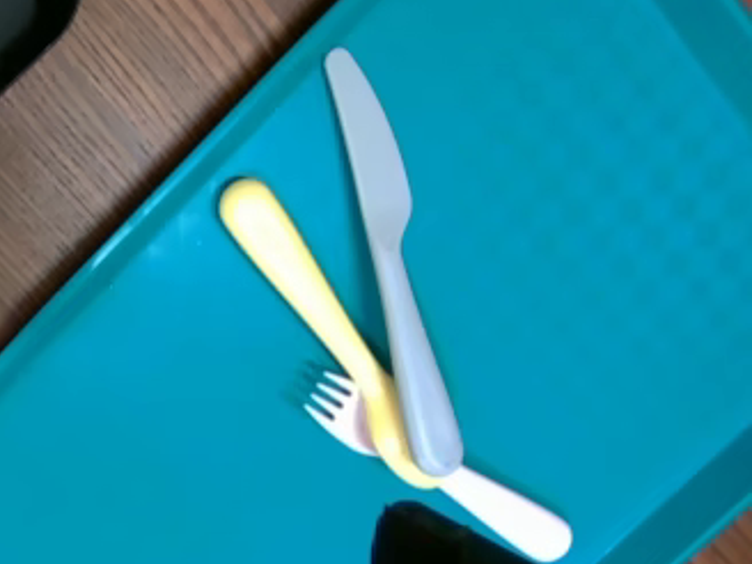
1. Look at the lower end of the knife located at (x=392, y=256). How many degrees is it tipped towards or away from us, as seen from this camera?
16° away from us
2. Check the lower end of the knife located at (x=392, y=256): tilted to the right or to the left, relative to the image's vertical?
To the right
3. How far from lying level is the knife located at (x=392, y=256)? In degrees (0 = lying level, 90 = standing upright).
4°
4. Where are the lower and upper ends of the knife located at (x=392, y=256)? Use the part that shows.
(x=436, y=476) and (x=349, y=45)
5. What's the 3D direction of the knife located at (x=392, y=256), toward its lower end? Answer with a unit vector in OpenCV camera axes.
[0.17, 0.94, 0.28]
